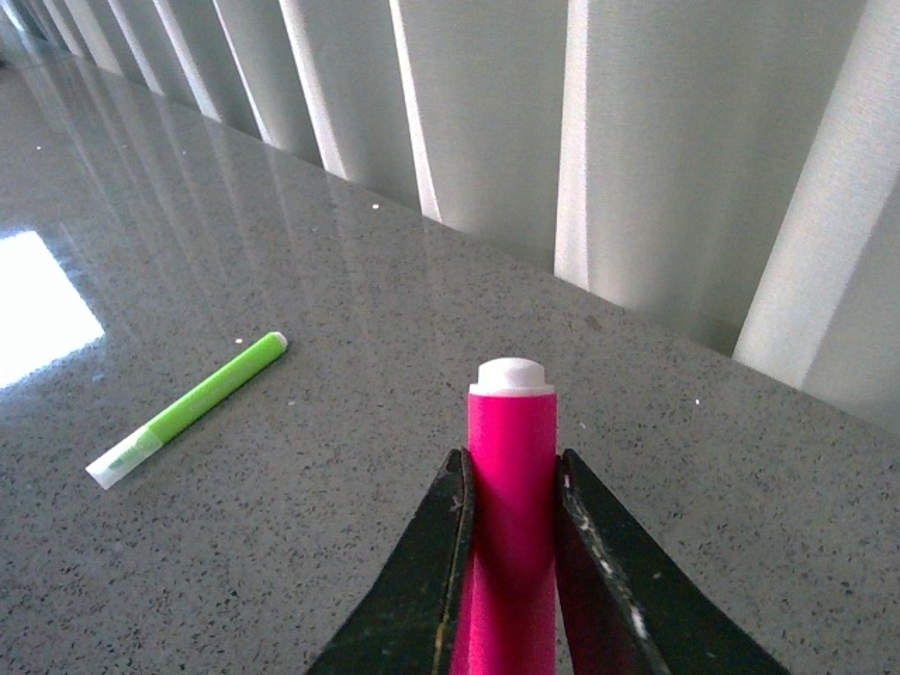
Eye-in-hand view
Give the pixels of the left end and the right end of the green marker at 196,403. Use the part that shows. 95,479 and 283,336
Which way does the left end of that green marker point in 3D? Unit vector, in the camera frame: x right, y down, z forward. [-0.60, 0.57, -0.56]
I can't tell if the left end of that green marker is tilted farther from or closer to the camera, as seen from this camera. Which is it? Closer to the camera
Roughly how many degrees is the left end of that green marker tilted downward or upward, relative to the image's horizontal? 37 degrees downward
